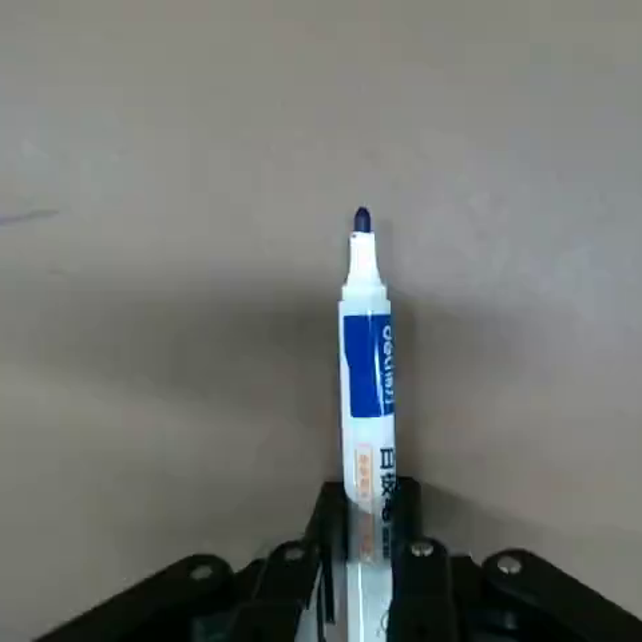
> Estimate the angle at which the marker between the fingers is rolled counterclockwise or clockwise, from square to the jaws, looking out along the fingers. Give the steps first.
Ends: upper (364, 207); lower (372, 640)
Axis, lower to upper (right, down, forward): (-0.01, -1.00, 0.03)
Fingers: (0.16, -0.11, 0.98)
Result: Counterclockwise by 1 deg.
